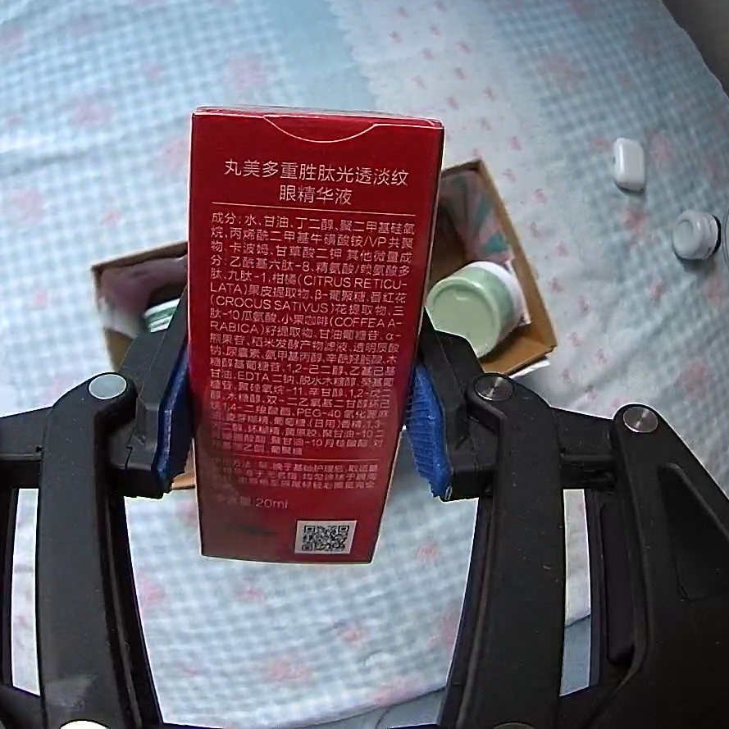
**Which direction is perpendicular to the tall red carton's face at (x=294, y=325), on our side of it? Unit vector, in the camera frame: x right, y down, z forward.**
(0.12, 0.49, -0.86)

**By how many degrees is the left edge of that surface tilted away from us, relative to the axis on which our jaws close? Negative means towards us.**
0

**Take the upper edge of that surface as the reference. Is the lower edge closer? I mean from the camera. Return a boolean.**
false

